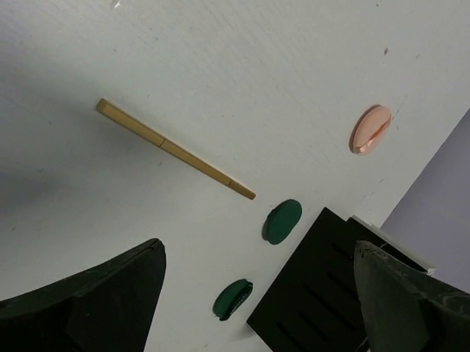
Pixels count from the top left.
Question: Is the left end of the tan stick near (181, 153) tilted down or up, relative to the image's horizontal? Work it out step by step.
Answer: Ends: left (97, 103); right (254, 197)
Result: Up

